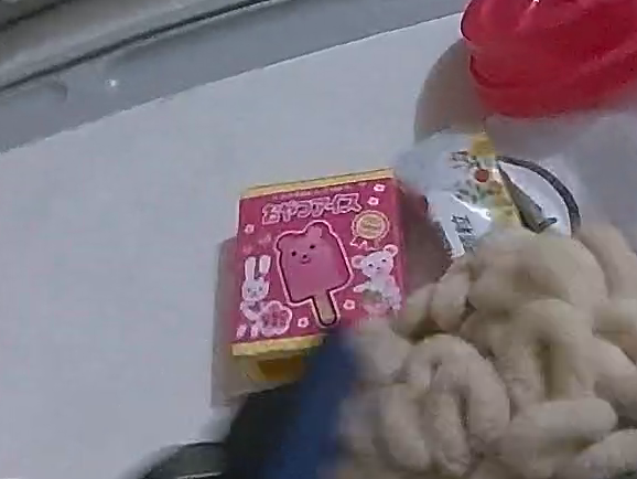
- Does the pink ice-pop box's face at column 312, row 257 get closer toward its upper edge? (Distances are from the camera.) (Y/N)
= N
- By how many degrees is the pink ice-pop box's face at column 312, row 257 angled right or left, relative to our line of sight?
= Left by 16°.
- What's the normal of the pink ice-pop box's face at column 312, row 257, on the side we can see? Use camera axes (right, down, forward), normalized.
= x=-0.23, y=-0.56, z=-0.80
